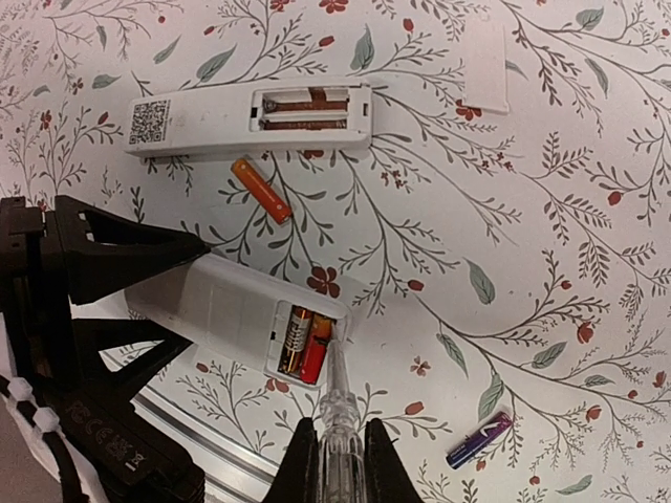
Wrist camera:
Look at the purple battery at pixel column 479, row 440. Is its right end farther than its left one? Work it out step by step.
Ends: right column 508, row 415; left column 448, row 464
Axis, left to right (right, down, forward): [0.71, -0.70, -0.10]
Result: Nope.
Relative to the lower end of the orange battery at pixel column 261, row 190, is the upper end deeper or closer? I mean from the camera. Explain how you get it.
Ends: upper column 235, row 161; lower column 286, row 219
Axis, lower to upper (right, down, forward): [-0.67, -0.74, 0.08]
Result: Deeper.
